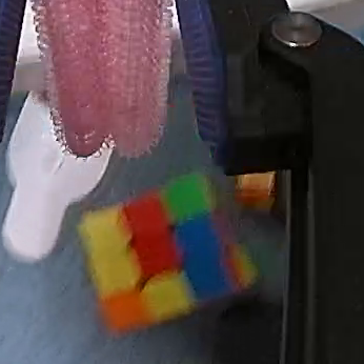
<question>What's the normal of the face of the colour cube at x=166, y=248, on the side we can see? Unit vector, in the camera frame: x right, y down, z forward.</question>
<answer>x=-0.23, y=-0.12, z=-0.97</answer>
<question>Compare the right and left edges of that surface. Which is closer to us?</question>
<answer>The right edge.</answer>
